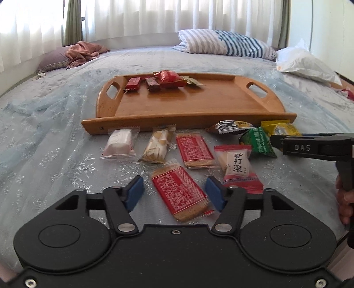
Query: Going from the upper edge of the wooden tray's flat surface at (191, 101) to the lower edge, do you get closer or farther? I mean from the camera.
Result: closer
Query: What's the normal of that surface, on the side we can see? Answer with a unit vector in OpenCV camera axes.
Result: x=0.02, y=-0.78, z=-0.63
